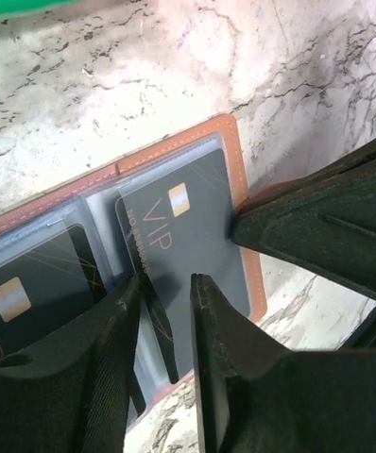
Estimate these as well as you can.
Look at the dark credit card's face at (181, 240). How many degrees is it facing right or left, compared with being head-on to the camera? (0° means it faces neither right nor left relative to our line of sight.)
right by 42°
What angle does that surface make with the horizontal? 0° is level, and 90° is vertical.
1°
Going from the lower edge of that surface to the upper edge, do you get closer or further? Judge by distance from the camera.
closer
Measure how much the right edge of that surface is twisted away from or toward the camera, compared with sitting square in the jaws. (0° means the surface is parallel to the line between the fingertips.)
away by 41°
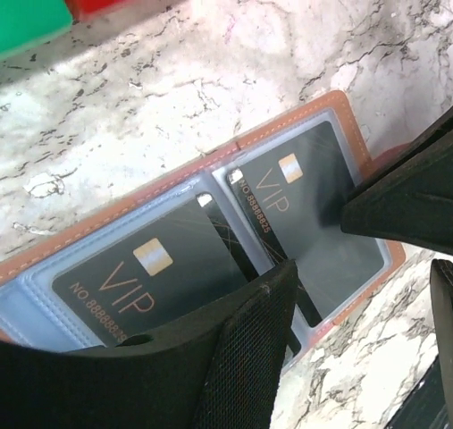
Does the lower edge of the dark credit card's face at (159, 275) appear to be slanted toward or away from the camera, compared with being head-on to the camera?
away
